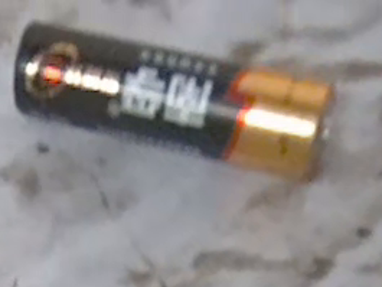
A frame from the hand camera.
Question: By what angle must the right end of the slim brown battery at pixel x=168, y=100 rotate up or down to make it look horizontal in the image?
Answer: turn it 12 degrees up

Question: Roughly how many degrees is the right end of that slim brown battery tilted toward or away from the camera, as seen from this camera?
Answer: 15 degrees toward the camera

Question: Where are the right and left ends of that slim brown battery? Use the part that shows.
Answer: x=324, y=133 and x=13, y=68

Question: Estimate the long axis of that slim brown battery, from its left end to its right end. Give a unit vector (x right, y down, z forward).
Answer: x=0.95, y=0.21, z=-0.22

